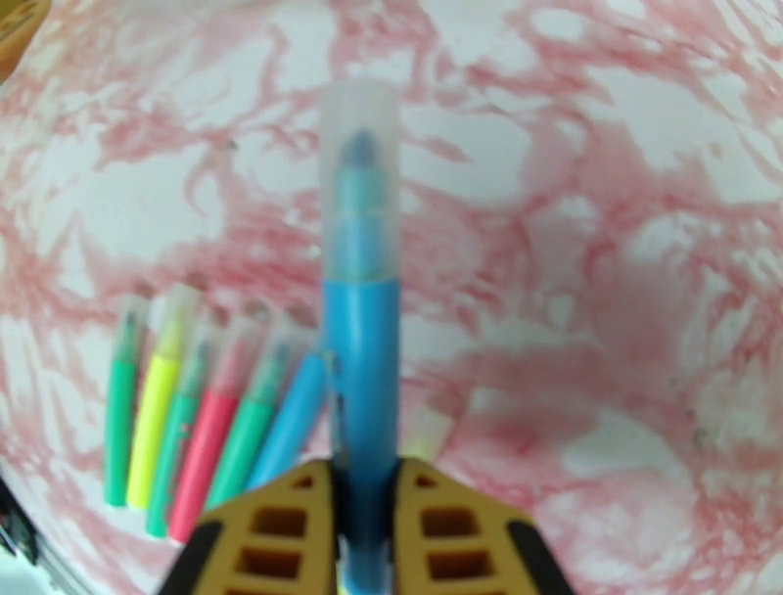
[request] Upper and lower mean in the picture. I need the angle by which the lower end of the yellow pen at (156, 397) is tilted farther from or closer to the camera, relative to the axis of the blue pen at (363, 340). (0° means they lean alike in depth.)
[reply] 1° closer
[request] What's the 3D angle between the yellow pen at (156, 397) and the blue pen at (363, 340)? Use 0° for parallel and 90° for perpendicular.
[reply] 23°
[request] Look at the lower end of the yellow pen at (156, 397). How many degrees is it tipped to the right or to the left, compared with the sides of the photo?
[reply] 14° left
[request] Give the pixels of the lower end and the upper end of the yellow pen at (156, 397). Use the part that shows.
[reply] (135, 507) and (189, 286)
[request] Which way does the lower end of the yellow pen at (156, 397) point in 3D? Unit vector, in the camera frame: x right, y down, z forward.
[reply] [-0.33, 0.94, -0.06]
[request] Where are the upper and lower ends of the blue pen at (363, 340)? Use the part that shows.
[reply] (363, 78) and (364, 594)
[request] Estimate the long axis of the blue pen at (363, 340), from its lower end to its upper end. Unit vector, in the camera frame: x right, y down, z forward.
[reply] [0.01, -0.99, -0.17]
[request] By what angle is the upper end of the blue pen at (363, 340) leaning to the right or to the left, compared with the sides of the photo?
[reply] 0°
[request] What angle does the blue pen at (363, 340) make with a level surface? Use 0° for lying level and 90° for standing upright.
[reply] 14°
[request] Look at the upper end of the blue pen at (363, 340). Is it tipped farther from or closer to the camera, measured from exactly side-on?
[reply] closer
